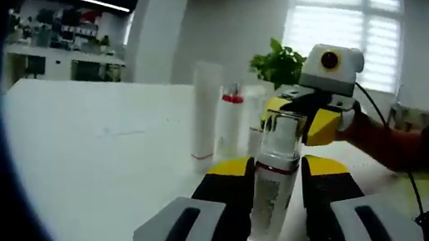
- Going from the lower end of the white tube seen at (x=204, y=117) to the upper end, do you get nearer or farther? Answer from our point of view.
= Nearer.
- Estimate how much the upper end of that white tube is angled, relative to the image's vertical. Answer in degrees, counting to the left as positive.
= -6
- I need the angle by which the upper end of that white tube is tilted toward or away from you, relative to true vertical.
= Away from me by 3 deg.
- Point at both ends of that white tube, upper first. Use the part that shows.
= (x=212, y=63) and (x=201, y=172)
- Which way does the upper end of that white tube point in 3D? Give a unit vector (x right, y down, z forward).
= [0.12, -0.96, -0.27]
